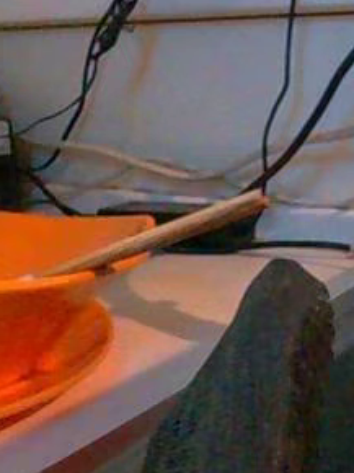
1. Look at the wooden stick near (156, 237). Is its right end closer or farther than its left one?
Closer.
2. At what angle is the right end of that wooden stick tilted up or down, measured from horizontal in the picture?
Up by 20°.
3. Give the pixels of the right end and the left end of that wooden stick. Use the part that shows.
(267, 196) and (34, 281)
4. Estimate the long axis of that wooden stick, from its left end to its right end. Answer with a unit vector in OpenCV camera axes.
[0.77, -0.29, -0.58]
